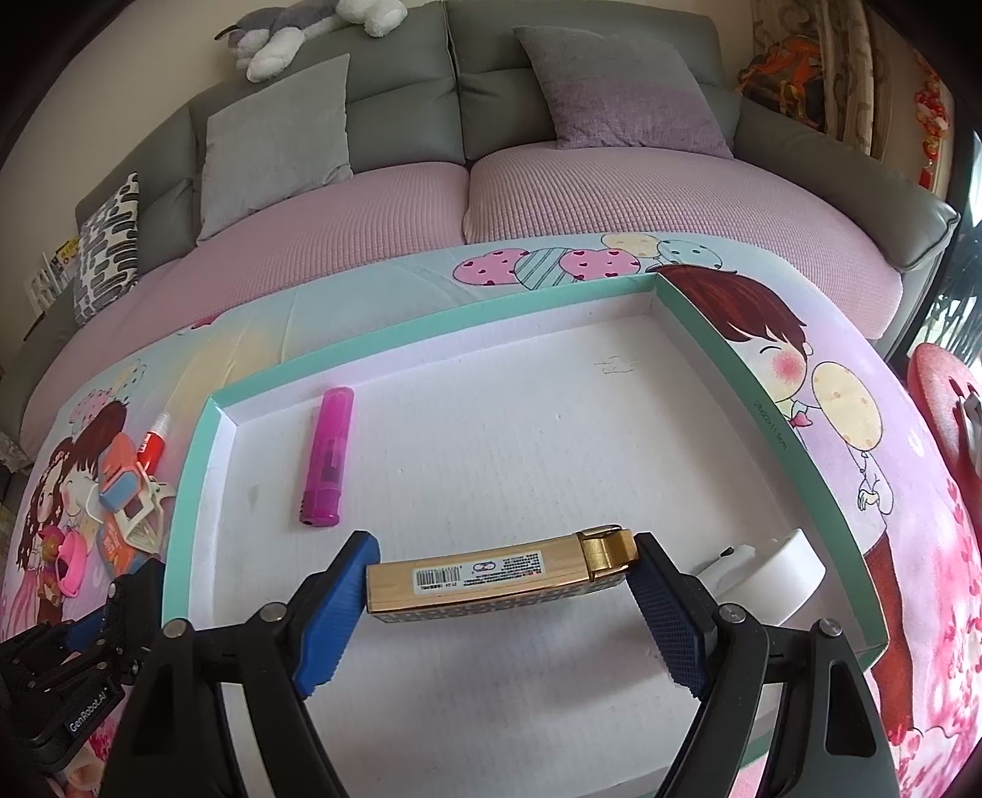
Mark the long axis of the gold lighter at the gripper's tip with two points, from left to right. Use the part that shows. (365, 597) and (636, 547)
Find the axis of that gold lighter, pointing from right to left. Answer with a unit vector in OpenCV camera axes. [-0.98, 0.16, -0.08]
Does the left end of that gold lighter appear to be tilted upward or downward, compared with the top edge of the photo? down
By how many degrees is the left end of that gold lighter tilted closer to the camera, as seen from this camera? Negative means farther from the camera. 2
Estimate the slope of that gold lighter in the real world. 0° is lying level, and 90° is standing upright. 5 degrees
